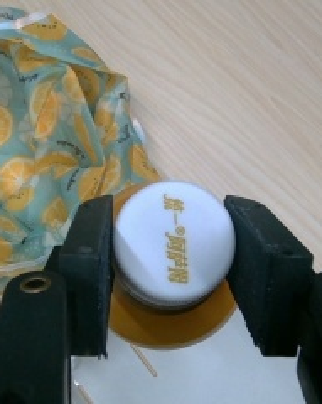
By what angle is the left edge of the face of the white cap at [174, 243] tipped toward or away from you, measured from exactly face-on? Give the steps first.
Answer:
Normal (right, down, forward): [0.10, -0.35, -0.93]
Result: toward by 8°
